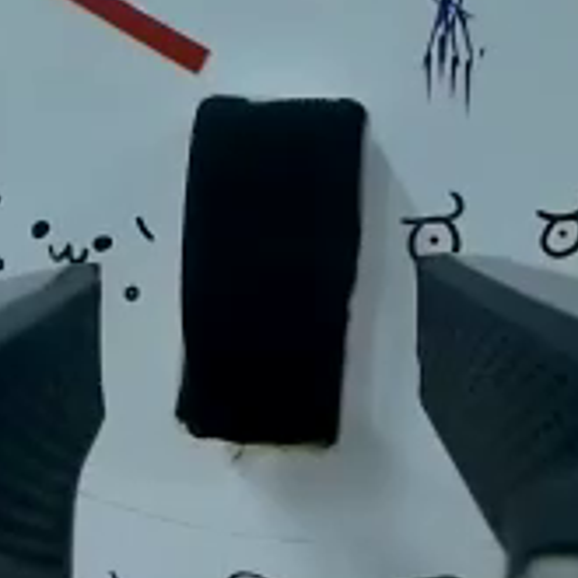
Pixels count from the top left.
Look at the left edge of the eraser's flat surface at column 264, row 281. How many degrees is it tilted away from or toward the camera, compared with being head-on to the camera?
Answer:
3° away.
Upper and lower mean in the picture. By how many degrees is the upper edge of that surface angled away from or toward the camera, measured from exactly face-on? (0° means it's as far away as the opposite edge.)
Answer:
16° toward.
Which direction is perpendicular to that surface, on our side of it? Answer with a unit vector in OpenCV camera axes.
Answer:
(0.00, 0.29, -0.96)
